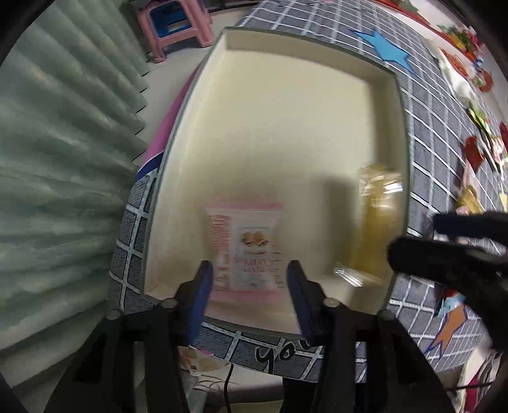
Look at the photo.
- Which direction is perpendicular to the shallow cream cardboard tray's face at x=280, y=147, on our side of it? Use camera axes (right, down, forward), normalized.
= (-0.04, -0.09, -1.00)
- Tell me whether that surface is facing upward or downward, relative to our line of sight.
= Upward
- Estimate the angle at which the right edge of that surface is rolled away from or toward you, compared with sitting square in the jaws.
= Toward me by 4 degrees
